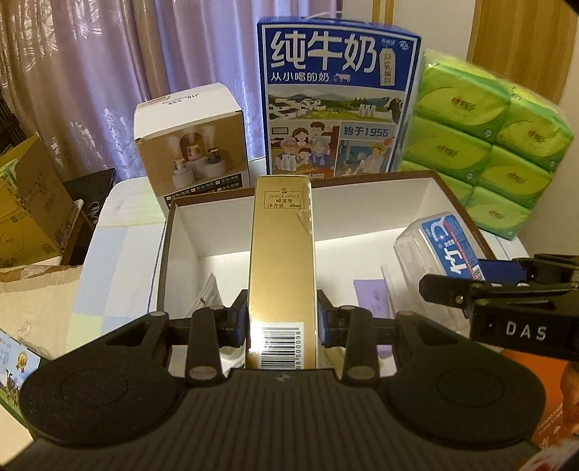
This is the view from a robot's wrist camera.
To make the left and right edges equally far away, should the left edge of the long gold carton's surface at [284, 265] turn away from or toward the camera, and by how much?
turn it 2° away from the camera

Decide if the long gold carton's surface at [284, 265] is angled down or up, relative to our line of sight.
up

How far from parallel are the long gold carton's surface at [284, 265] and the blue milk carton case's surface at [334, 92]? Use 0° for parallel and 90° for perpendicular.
77°

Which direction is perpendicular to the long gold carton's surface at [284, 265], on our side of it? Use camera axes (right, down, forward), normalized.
x=0.05, y=-0.44, z=-0.89

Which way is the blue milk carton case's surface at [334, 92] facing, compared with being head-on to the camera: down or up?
down

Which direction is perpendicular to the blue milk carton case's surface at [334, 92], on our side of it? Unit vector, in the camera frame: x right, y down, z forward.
x=0.03, y=0.77, z=-0.63

